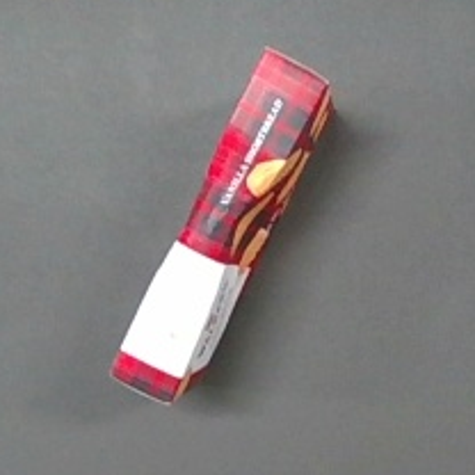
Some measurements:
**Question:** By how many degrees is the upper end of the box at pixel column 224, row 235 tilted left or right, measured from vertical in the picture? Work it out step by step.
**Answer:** Ends: upper column 307, row 68; lower column 145, row 395
Result: Right by 26°

